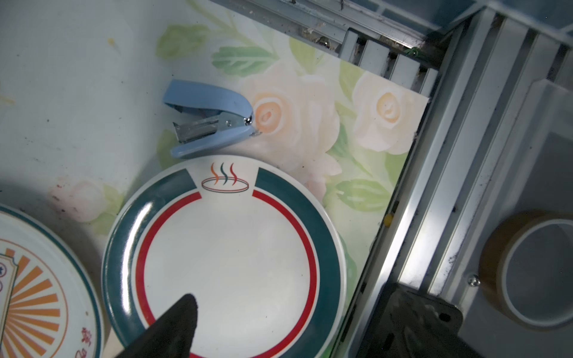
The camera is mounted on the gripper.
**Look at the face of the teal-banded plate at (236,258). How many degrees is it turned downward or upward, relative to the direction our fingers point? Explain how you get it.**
Normal (right, down, forward): (0.00, 0.08, -1.00)
Fingers: (0.01, -0.42, 0.91)
Result: Up by 20°.

